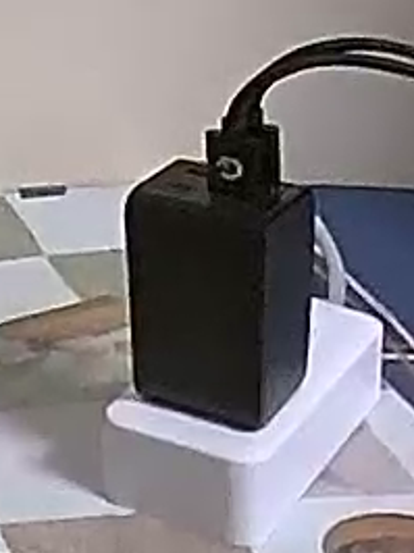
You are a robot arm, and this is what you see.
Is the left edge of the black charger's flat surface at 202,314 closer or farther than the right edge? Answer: Farther.
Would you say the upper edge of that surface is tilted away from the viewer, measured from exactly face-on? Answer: No.
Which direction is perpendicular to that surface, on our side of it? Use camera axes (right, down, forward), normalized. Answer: x=-0.35, y=0.40, z=-0.85
